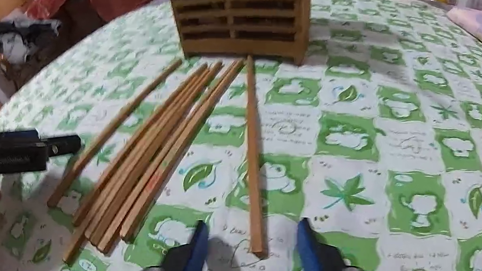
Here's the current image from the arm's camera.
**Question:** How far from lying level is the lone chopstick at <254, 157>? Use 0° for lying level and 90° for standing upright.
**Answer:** 1°

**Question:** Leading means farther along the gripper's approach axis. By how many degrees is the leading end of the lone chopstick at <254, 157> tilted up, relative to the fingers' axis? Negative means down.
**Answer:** 35

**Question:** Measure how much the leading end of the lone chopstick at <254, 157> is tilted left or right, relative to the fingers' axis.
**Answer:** 2° left

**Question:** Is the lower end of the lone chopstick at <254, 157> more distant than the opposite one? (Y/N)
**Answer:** N

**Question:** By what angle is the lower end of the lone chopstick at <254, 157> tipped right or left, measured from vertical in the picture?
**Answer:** 2° right

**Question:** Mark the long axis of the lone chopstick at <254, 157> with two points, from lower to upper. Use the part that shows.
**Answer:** <257, 258> and <250, 55>

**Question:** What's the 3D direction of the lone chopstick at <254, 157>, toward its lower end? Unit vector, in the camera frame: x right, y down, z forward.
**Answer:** [-0.01, 0.69, -0.72]

